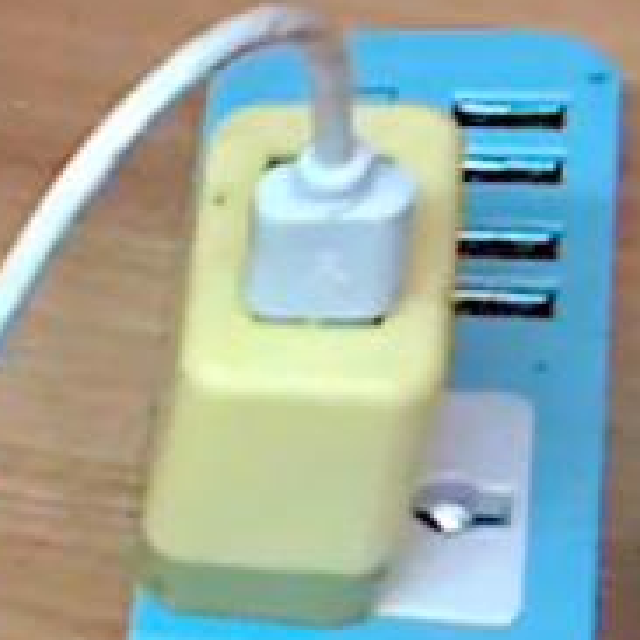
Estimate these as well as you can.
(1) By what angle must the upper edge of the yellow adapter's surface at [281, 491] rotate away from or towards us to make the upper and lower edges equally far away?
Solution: Turn it away from us by 52 degrees.
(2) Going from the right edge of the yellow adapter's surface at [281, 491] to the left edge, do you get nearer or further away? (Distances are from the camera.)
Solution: Further away.
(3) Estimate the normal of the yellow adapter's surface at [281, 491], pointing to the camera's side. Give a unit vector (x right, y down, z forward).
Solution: (-0.09, 0.75, -0.65)
